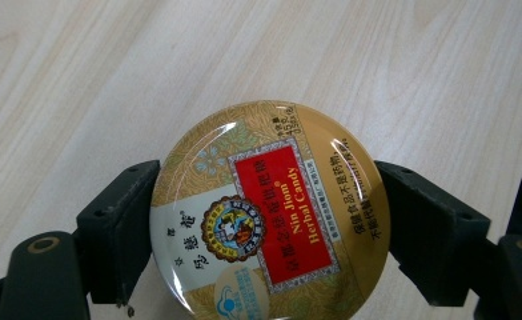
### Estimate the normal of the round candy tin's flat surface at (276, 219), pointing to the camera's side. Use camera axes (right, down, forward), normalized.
(0.10, -0.10, -0.99)

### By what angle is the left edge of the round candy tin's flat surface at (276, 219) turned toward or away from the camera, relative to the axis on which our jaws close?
toward the camera by 1 deg

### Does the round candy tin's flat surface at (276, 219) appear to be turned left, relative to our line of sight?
nope

